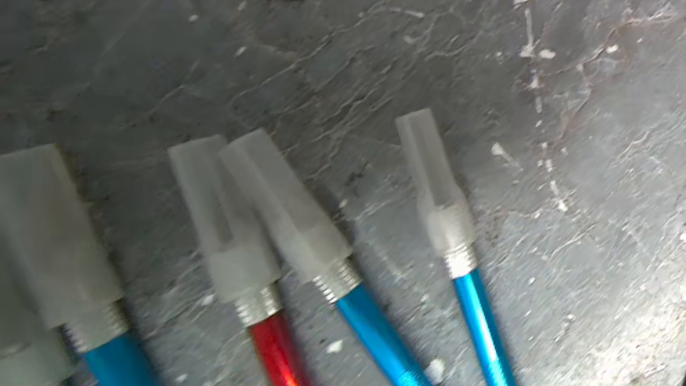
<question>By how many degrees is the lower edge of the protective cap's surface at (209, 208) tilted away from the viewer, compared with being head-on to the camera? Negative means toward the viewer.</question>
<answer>8</answer>
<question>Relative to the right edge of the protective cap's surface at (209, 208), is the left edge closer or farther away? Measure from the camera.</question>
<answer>farther away</answer>
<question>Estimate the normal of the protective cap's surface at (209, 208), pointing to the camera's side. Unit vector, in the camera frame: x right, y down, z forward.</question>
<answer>x=-0.67, y=0.10, z=-0.74</answer>
